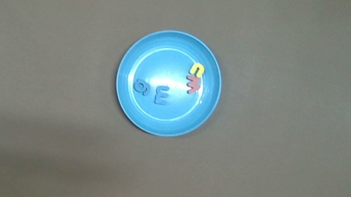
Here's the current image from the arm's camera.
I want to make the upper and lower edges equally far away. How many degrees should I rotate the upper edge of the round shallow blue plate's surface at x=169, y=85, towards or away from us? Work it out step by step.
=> Normal (right, down, forward): (0.14, -0.02, -0.99)
Result: turn it towards us by 4 degrees
